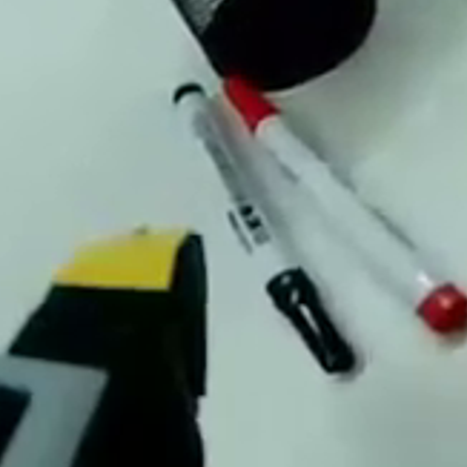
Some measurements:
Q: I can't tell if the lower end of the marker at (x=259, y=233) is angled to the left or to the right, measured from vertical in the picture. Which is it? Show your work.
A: Ends: lower (x=343, y=376); upper (x=188, y=83)
Result: Right
